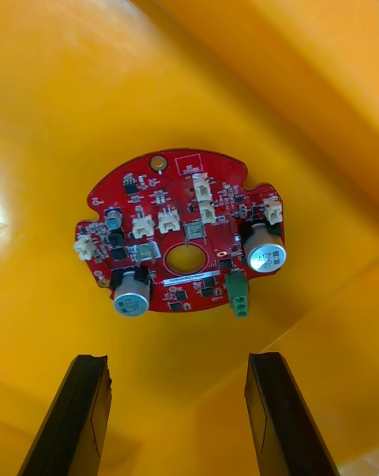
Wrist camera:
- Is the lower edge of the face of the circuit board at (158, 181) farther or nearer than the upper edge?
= Farther
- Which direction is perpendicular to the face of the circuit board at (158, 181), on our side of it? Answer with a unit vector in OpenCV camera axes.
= (0.06, 0.60, -0.80)
